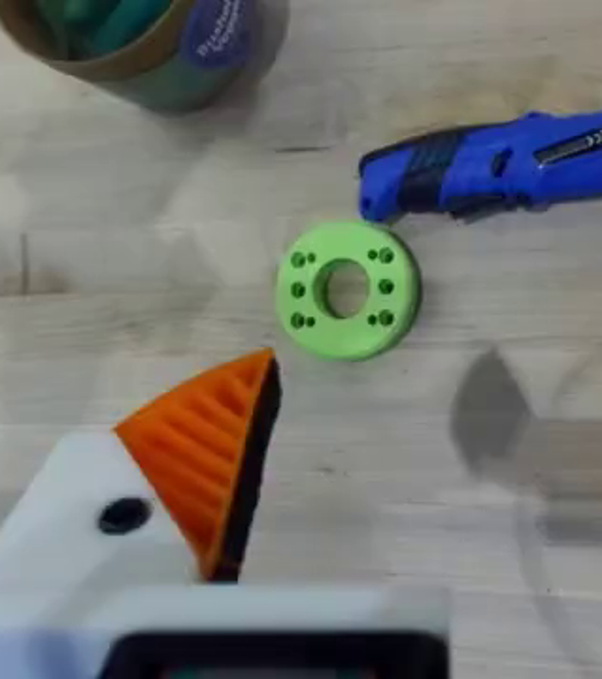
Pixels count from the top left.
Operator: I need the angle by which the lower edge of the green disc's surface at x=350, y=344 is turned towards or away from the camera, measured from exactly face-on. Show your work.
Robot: Normal (right, down, forward): [-0.40, -0.06, -0.91]
Result: 3° towards
